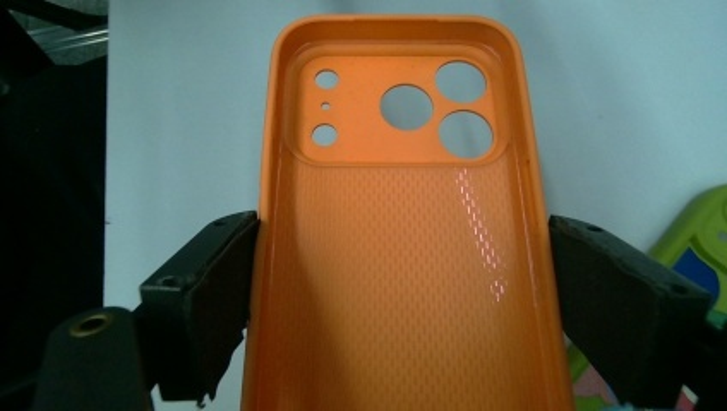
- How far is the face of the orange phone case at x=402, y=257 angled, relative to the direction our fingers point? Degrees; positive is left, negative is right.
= 0
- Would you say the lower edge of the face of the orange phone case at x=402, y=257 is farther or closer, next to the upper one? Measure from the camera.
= Closer.
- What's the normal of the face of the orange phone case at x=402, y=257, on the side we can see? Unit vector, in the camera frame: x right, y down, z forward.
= [0.01, -0.31, -0.95]
